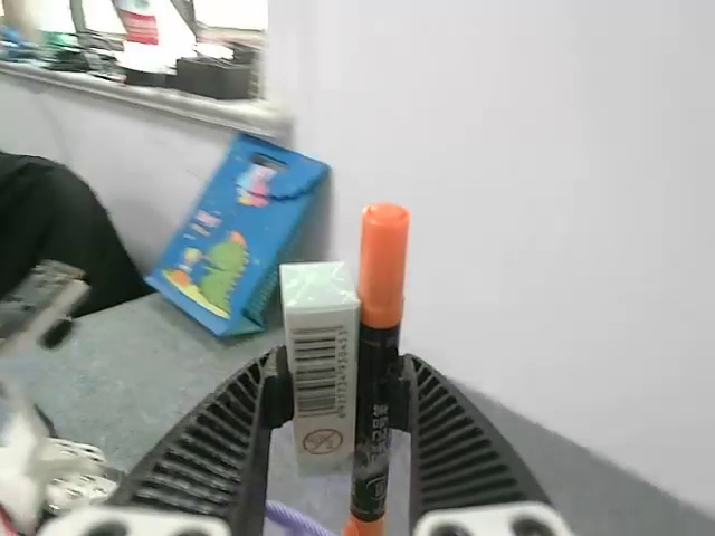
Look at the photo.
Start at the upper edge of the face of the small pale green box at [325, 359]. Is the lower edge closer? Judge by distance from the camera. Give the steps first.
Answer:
Normal (right, down, forward): x=0.14, y=0.47, z=-0.87
Result: No
